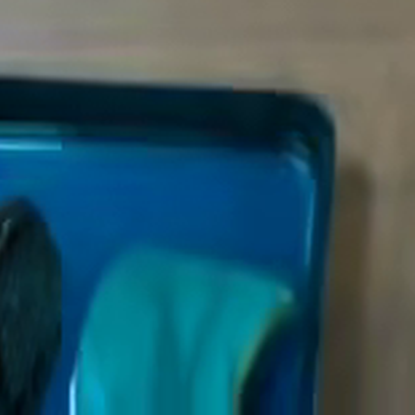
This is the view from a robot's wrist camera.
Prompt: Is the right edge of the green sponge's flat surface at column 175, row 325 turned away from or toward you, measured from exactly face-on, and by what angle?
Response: toward by 5 degrees

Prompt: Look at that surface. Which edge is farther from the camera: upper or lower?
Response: upper

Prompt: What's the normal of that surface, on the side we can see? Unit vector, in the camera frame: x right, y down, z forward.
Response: x=-0.06, y=-0.44, z=-0.89

